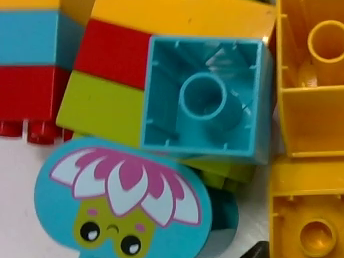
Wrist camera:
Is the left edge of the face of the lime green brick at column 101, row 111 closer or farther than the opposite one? farther
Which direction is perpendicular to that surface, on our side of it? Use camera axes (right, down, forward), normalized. x=-0.42, y=-0.19, z=-0.89
